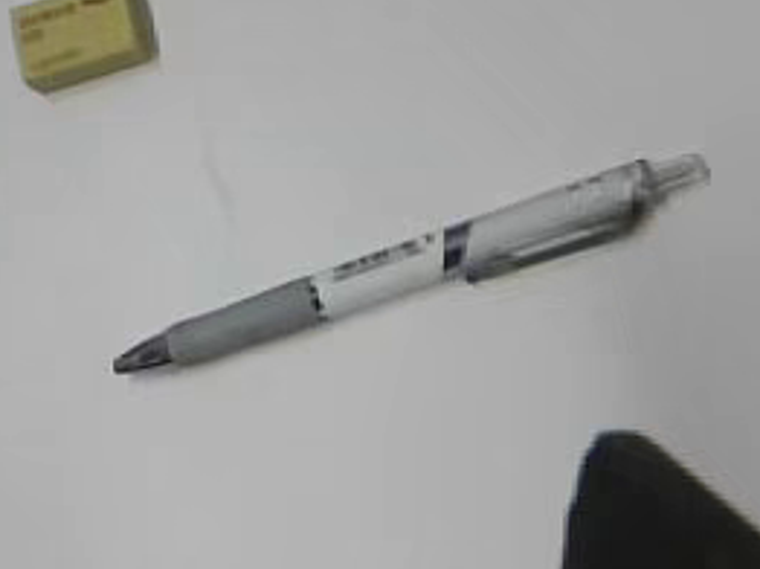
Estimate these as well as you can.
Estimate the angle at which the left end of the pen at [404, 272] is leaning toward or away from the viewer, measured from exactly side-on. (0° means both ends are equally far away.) Away by 4 degrees
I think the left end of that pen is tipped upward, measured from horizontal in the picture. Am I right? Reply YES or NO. NO
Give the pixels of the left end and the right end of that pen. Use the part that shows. [113, 366] and [710, 172]
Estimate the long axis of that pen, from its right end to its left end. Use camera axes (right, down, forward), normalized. x=-0.95, y=0.31, z=0.08
